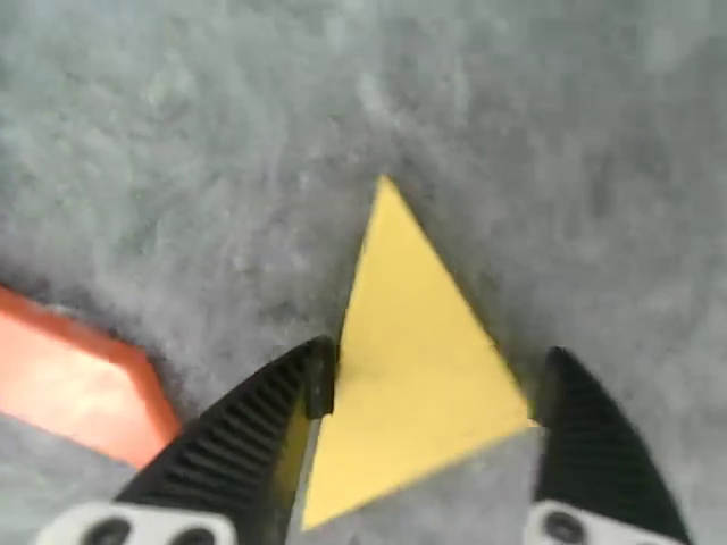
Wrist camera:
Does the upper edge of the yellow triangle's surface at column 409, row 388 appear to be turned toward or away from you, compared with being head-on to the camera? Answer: toward me
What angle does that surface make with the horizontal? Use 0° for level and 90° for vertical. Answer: 6 degrees
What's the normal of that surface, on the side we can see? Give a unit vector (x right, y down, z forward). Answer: [-0.11, 0.35, -0.93]
